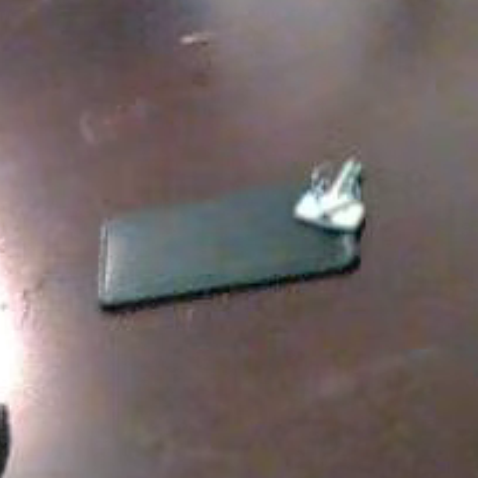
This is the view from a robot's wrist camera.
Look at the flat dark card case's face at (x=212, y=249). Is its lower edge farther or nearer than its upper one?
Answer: nearer
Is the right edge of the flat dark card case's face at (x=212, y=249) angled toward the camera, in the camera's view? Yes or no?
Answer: yes
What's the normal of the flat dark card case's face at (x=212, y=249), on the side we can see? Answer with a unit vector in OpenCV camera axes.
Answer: [-0.18, -0.81, -0.56]
